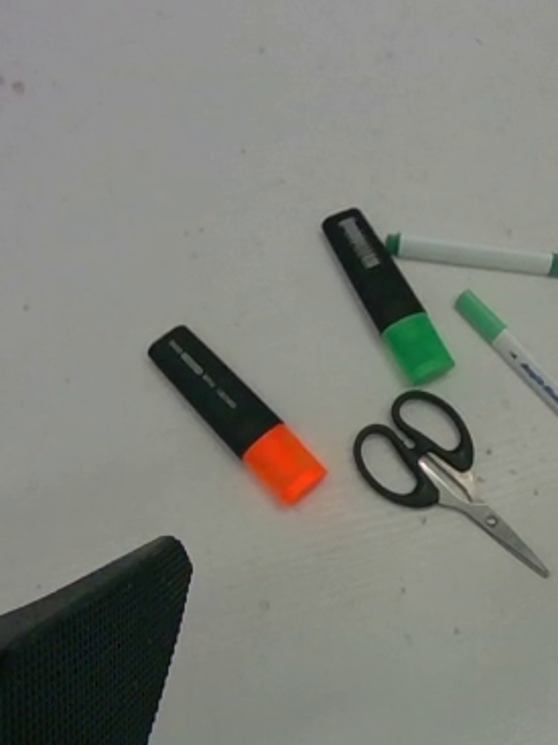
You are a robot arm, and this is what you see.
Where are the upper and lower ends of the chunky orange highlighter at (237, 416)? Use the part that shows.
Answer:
(161, 336) and (309, 491)
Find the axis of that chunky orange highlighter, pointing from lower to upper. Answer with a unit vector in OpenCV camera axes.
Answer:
[-0.65, -0.68, 0.35]
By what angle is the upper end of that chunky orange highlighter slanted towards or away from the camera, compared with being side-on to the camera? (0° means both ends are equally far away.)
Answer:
20° away
